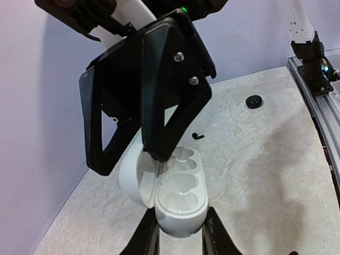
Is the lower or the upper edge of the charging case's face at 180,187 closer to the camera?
lower
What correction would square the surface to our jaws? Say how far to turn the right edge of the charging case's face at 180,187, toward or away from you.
0 degrees
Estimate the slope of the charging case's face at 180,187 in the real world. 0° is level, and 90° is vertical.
24 degrees
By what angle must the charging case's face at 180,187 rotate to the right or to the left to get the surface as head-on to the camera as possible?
0 degrees
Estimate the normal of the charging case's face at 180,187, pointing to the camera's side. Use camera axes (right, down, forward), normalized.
(-0.02, -0.85, -0.52)
